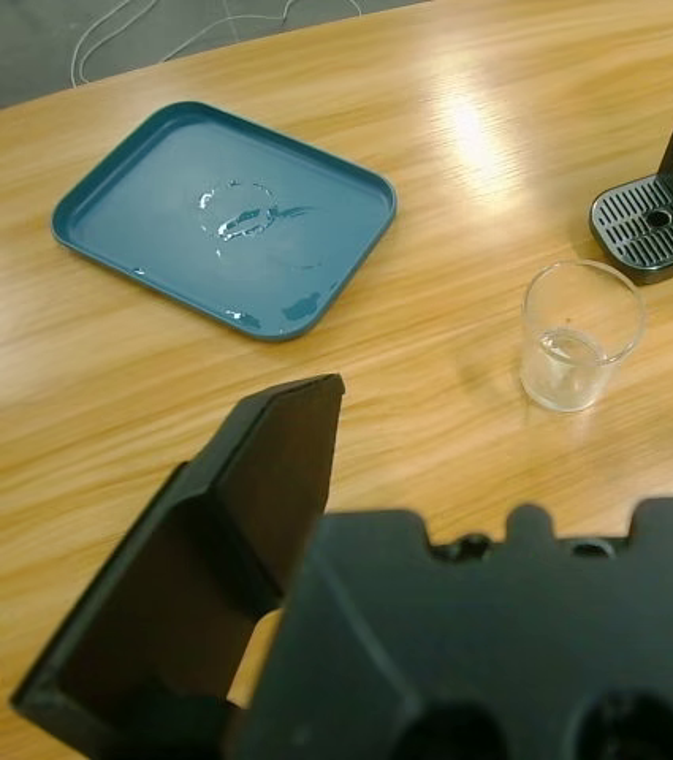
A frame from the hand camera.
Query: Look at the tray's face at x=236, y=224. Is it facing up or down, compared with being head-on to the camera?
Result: up
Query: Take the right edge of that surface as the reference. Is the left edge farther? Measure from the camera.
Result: yes
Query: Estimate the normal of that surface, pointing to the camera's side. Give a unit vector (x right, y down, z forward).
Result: [-0.27, -0.40, -0.87]
